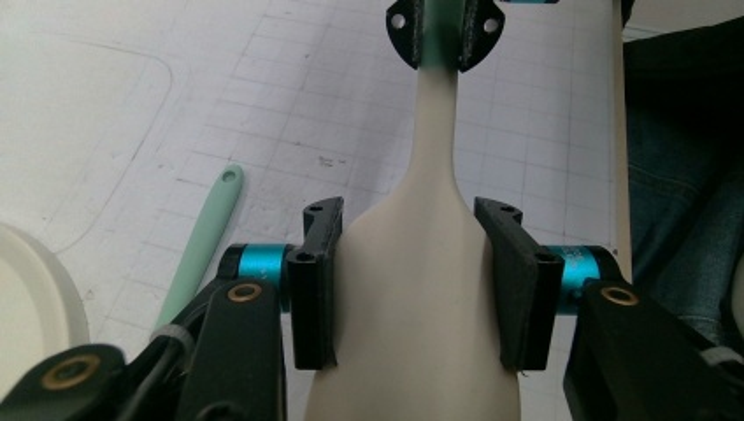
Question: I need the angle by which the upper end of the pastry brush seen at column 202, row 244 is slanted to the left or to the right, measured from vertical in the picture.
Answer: 24 degrees right.

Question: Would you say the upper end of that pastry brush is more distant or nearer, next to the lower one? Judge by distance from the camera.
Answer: More distant.

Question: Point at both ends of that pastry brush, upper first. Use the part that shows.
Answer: column 236, row 165 and column 163, row 331

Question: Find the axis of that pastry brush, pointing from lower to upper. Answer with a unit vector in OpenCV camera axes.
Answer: (0.24, -0.89, 0.38)

